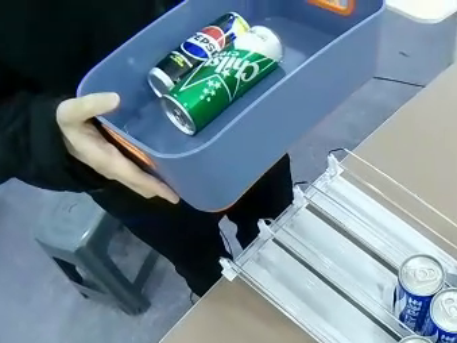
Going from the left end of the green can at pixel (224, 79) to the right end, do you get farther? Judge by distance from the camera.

Yes

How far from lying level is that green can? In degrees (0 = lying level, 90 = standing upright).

1°

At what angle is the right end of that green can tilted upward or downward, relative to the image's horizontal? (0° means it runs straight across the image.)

Upward by 37°

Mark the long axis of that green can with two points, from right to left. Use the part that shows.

(279, 39) and (172, 121)

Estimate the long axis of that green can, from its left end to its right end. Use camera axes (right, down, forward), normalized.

(0.71, -0.65, 0.27)

